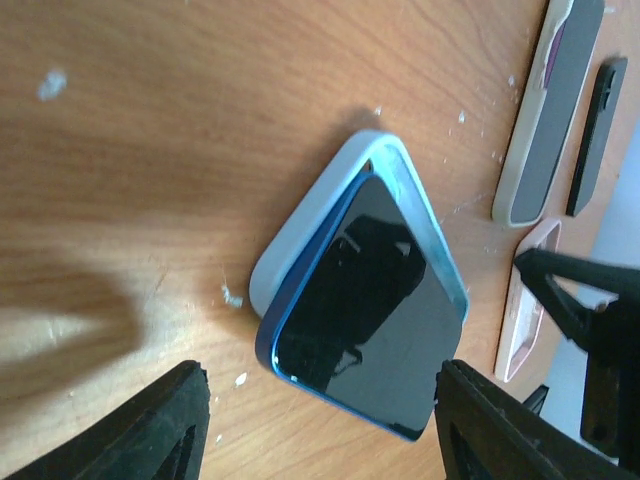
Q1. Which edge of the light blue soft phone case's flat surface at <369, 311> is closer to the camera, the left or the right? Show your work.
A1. Normal (right, down, forward): x=0.74, y=0.17, z=-0.65
Result: the left edge

